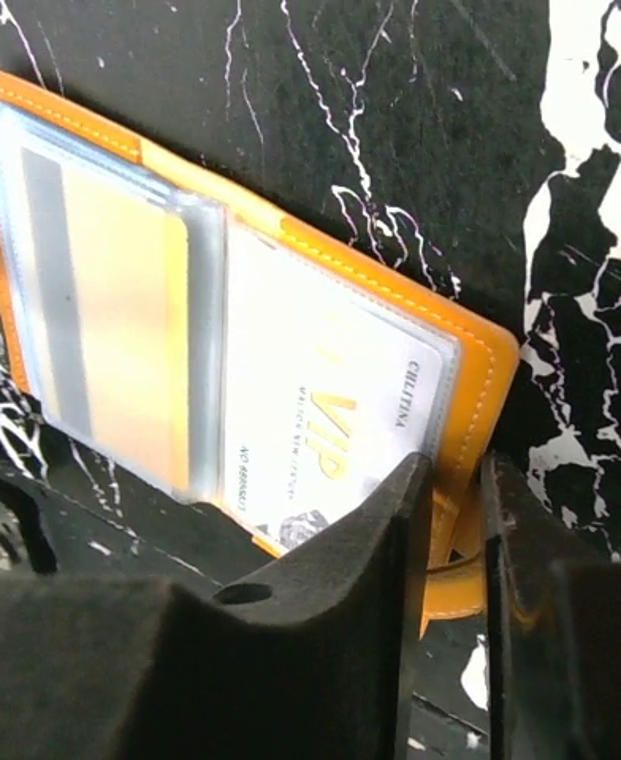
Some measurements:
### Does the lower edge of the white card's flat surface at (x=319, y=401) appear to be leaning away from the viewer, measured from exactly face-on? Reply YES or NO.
YES

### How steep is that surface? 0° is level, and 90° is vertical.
3°

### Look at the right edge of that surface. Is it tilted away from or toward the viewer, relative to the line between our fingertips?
Toward the viewer

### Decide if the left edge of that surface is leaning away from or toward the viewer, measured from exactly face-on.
Away from the viewer

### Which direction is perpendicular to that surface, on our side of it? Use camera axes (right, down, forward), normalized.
(-0.66, 0.38, -0.65)

